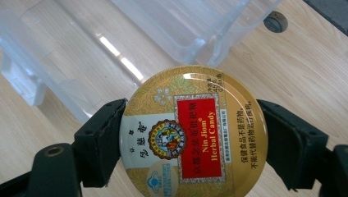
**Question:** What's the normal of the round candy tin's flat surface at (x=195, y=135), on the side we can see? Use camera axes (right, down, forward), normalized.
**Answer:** x=-0.03, y=-0.12, z=-0.99

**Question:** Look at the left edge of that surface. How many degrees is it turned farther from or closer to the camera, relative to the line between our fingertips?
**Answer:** Farther by 2 deg

